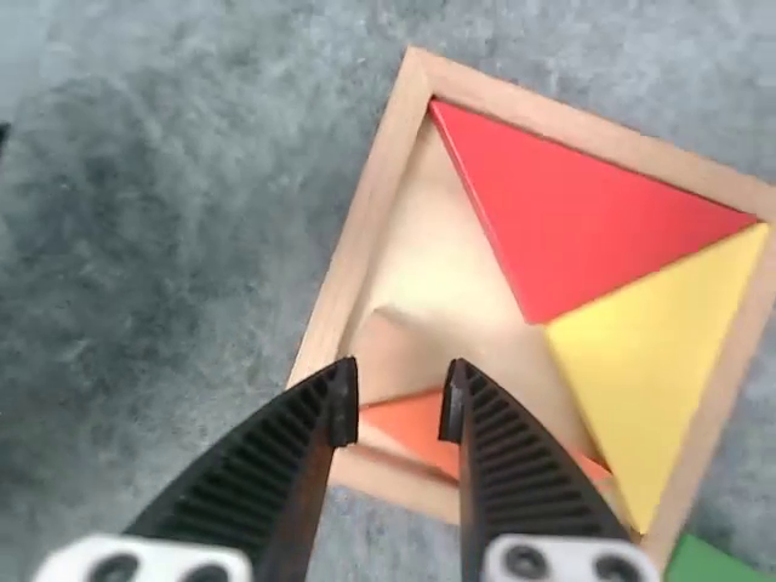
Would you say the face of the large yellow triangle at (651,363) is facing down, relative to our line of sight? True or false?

true

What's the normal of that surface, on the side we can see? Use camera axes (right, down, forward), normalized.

(0.02, 0.07, -1.00)

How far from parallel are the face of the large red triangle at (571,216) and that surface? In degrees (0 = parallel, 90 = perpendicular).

1°

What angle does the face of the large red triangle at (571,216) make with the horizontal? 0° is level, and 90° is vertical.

1°

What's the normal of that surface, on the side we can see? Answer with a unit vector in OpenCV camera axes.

(0.02, 0.06, -1.00)

